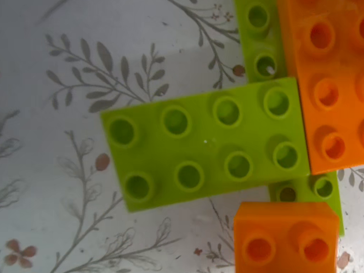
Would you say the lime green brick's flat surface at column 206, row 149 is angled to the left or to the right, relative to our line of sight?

to the left

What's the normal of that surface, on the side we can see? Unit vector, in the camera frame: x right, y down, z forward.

x=-0.29, y=-0.02, z=-0.96

